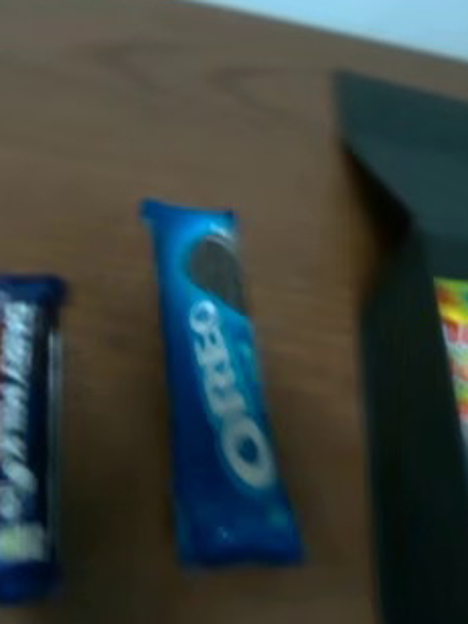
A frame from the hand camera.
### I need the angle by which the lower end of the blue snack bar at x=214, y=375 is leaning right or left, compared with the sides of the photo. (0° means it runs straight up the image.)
right by 7 deg

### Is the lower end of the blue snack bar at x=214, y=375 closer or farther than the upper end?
closer

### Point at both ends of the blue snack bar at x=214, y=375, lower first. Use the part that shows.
x=237, y=572 and x=193, y=194

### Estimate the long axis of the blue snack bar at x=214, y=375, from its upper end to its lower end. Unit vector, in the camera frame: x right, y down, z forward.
[0.12, 0.87, -0.47]

